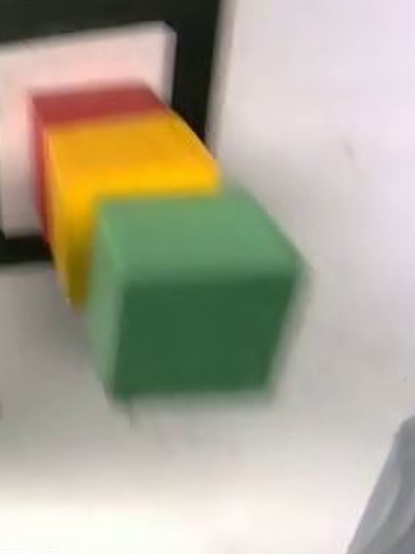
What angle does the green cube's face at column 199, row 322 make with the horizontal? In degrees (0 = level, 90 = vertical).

2°

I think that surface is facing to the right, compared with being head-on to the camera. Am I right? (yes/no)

yes

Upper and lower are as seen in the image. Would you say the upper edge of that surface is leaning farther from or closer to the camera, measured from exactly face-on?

closer

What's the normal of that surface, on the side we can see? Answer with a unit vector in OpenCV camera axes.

(0.27, 0.54, -0.80)

